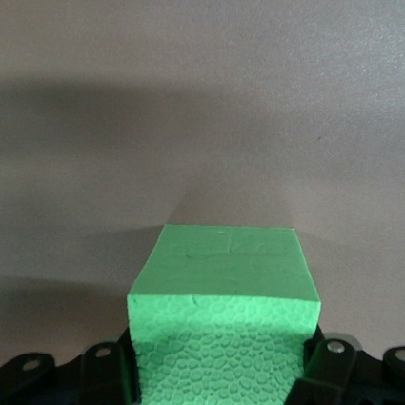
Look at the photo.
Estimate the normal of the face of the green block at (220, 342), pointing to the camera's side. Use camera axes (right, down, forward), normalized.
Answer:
(-0.08, 0.26, -0.96)
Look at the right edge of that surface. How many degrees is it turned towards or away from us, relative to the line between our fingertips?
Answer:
away from us by 2°
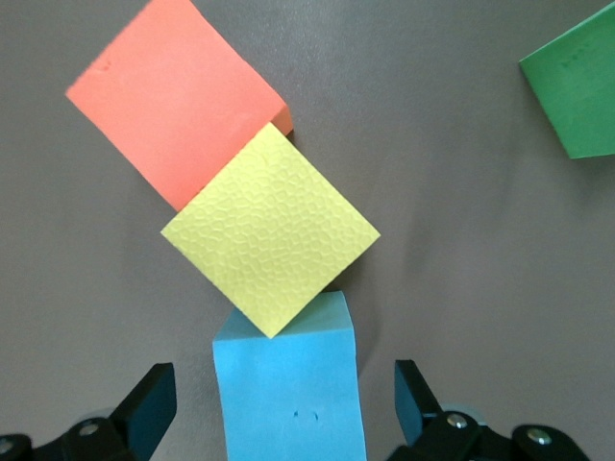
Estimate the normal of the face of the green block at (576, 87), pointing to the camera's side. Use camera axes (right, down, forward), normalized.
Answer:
(-0.85, 0.52, -0.05)
